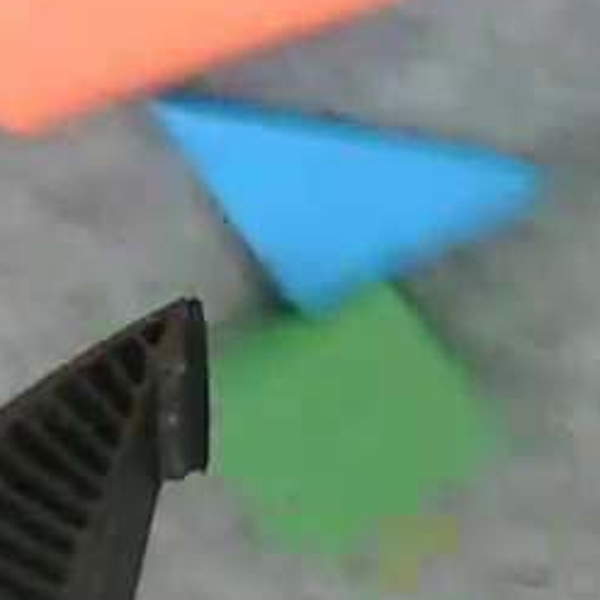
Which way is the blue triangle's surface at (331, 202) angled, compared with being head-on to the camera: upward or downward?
down
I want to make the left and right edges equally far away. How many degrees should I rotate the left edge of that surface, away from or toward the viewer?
turn it away from the viewer by 16 degrees
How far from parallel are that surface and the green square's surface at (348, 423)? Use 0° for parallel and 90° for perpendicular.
3 degrees
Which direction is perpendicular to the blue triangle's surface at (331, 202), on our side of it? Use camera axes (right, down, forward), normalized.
x=0.23, y=0.45, z=-0.86
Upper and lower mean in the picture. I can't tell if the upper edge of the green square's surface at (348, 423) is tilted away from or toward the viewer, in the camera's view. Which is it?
toward
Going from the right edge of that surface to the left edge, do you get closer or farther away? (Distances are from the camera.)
closer
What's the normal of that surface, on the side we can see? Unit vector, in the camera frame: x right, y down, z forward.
x=0.23, y=0.50, z=-0.84
